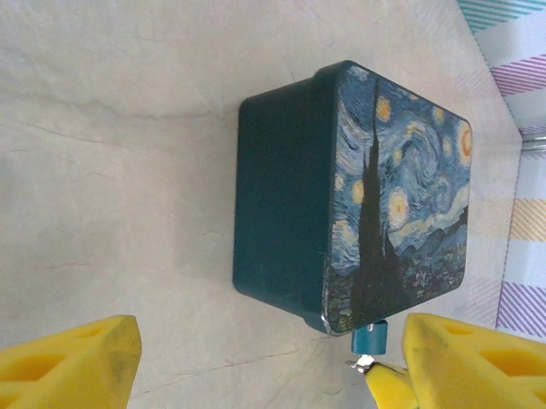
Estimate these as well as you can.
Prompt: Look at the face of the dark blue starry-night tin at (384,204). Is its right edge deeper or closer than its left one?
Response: deeper

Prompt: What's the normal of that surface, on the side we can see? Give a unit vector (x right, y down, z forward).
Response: [0.67, 0.04, -0.74]

